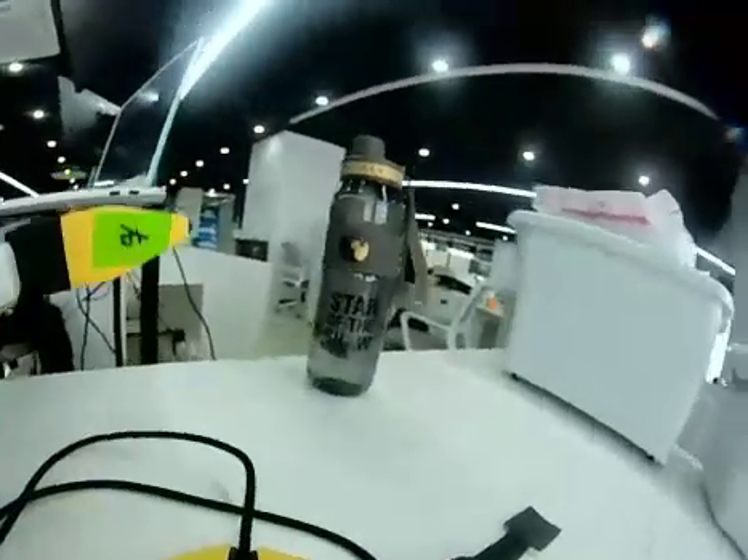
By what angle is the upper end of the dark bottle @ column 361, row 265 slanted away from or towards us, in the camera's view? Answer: Away by 3 deg
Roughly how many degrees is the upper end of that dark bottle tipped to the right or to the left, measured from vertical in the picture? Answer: Right by 9 deg
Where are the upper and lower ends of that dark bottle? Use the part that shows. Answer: column 378, row 137 and column 335, row 394
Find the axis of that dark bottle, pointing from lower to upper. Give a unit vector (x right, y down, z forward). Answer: x=0.20, y=-0.98, z=0.02
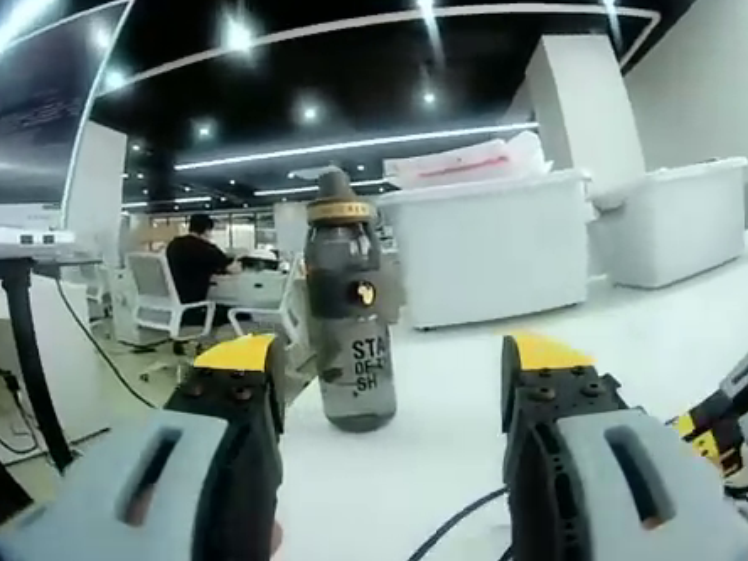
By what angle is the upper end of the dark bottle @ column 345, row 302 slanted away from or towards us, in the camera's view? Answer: Towards by 5 deg
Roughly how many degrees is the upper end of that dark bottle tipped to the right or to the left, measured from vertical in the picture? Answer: Left by 7 deg
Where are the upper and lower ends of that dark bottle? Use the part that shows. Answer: column 333, row 171 and column 363, row 431
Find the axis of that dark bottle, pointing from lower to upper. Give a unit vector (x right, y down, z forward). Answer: x=-0.11, y=-0.99, z=-0.02
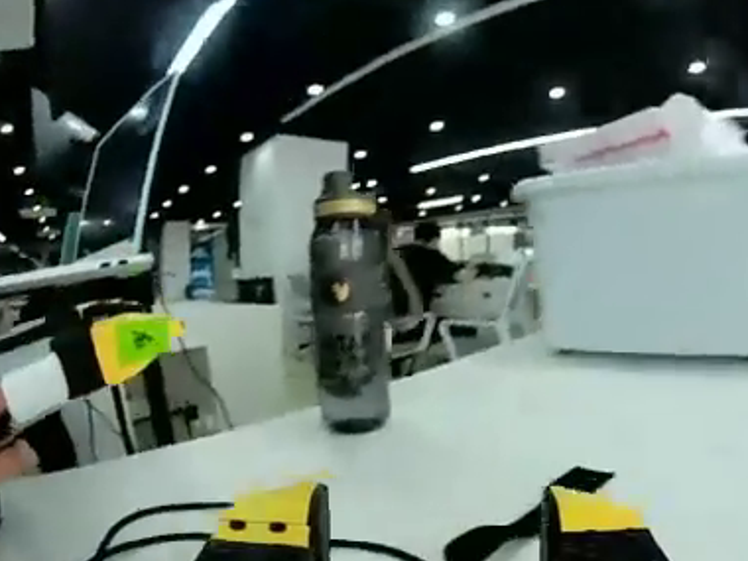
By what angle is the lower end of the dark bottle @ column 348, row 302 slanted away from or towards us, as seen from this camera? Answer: 0 deg
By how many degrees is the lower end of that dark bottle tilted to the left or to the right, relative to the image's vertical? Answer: Right by 1 deg
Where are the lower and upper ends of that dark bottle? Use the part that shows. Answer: column 355, row 432 and column 348, row 171
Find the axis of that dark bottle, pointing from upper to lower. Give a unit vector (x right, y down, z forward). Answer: x=0.02, y=1.00, z=-0.05
